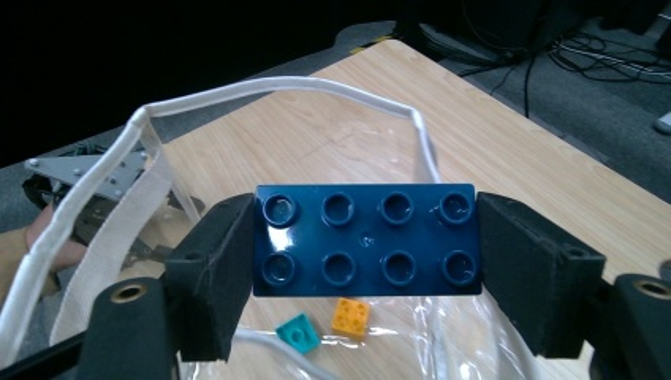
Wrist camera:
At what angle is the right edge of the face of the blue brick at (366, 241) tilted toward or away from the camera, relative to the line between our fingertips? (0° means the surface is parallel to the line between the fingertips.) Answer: 2° toward the camera
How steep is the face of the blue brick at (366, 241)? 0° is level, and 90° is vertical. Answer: 26°
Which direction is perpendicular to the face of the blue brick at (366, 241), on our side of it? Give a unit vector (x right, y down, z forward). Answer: x=-0.03, y=-0.19, z=-0.98
